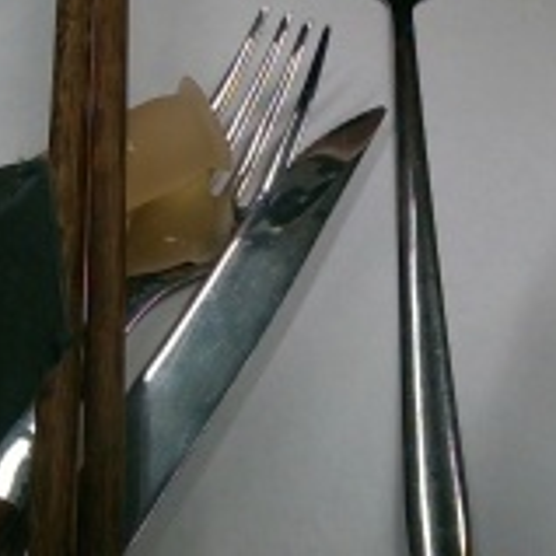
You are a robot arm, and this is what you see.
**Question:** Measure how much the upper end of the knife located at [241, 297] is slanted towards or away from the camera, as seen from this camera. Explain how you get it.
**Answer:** Ends: upper [365, 99]; lower [97, 527]
Axis, lower to upper (right, down, forward): x=0.47, y=-0.77, z=0.43
Result: Away by 25 degrees.

